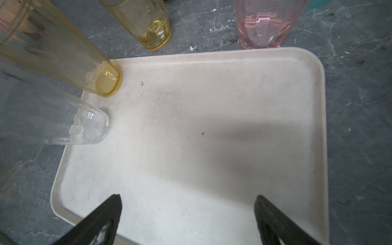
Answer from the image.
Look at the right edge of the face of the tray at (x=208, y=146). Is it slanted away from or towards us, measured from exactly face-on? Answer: Towards.
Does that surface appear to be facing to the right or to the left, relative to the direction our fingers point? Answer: Left.
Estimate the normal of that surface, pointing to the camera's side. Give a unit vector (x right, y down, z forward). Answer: (-0.25, -0.24, -0.94)
